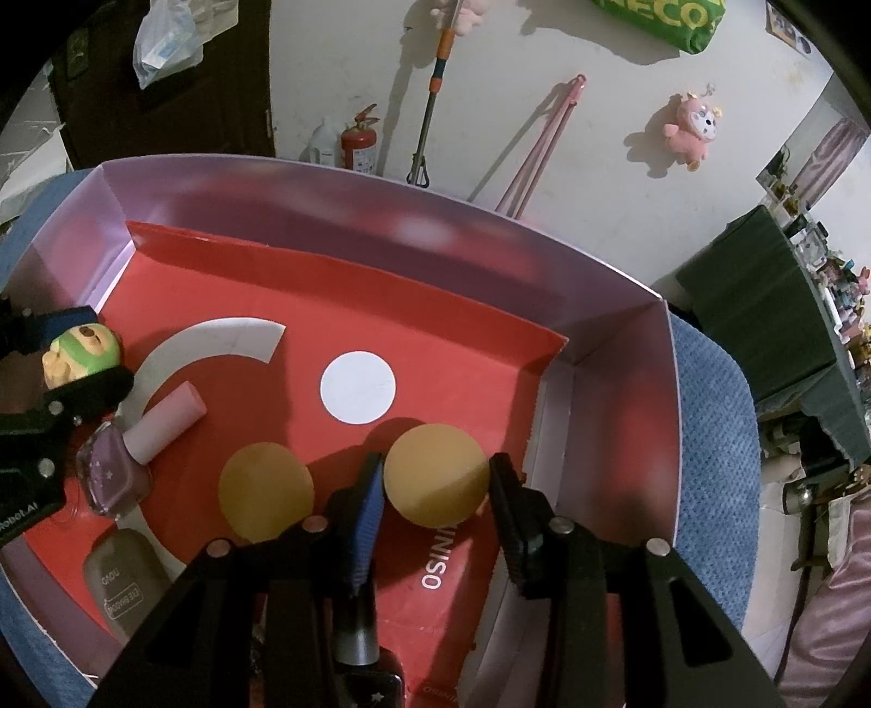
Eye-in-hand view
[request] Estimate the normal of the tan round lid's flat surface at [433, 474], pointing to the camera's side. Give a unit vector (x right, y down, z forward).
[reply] x=-0.03, y=-0.50, z=-0.86
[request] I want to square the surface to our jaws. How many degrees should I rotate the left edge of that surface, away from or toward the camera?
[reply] turn it 2° toward the camera
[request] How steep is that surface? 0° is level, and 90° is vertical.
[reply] 12°
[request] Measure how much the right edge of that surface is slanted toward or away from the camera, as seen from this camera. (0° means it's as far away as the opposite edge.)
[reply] 2° toward
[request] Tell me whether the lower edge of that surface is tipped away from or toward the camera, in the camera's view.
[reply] toward
